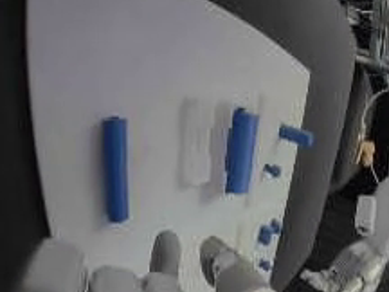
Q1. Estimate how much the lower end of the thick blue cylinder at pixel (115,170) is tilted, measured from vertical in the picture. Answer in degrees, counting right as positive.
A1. 2

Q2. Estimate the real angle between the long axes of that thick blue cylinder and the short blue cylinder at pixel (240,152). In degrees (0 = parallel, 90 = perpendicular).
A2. 2°

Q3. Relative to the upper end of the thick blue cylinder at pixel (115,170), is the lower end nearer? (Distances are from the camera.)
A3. no

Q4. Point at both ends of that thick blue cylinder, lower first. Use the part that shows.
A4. (118,222) and (114,117)

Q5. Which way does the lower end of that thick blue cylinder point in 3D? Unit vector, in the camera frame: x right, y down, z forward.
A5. (-0.09, 0.98, 0.19)

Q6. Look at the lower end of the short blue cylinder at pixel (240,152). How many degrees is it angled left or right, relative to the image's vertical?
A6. left by 6°

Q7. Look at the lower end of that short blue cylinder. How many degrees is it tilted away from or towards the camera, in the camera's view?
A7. away by 12°

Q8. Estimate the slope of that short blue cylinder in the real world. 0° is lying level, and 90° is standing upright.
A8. 0°

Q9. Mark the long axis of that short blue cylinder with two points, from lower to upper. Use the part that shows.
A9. (236,193) and (245,109)

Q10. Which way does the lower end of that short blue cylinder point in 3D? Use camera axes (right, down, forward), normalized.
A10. (-0.05, 0.98, 0.20)

